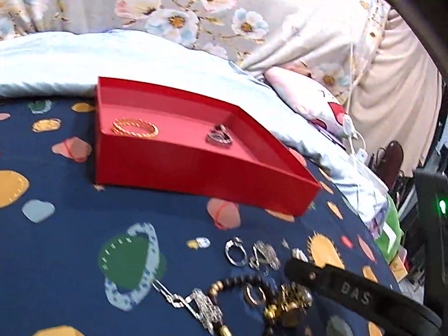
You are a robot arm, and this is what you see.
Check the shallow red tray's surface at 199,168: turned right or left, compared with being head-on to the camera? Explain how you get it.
Normal (right, down, forward): [0.33, 0.55, -0.76]
Result: right

